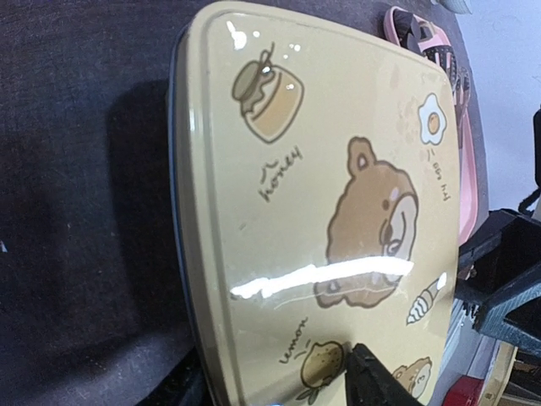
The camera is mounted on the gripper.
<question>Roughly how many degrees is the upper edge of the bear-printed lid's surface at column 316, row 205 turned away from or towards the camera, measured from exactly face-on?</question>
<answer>towards by 4 degrees</answer>
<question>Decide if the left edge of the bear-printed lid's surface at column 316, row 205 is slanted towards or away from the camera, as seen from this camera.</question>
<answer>towards</answer>
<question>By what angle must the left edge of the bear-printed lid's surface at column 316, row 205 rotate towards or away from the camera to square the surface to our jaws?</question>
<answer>turn it away from the camera by 28 degrees</answer>
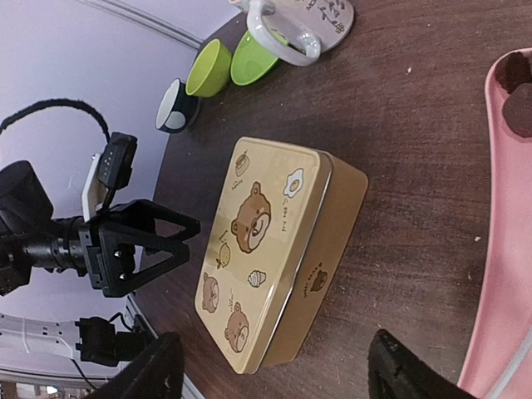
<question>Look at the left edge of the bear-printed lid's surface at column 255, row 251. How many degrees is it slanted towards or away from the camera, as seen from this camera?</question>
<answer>away by 54 degrees</answer>
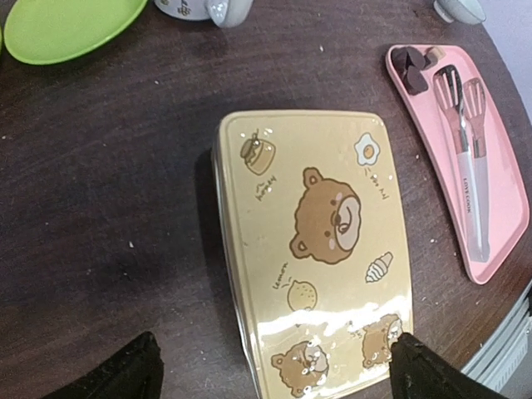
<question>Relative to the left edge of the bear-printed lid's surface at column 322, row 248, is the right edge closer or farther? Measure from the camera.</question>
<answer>farther</answer>
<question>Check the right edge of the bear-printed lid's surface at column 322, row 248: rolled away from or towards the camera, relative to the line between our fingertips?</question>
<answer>away</answer>
